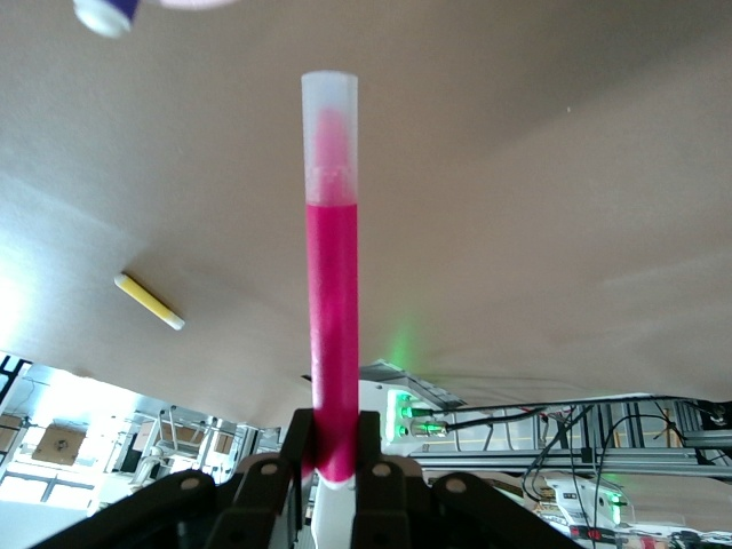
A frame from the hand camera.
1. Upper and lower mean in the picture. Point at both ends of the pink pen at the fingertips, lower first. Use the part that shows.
(336, 486) and (328, 71)
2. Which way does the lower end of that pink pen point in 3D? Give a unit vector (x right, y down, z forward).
x=0.00, y=0.96, z=0.26
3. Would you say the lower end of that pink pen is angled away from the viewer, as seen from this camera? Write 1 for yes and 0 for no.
1
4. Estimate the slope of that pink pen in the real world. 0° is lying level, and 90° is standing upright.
43 deg
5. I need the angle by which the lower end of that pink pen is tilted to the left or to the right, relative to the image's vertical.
1 deg right
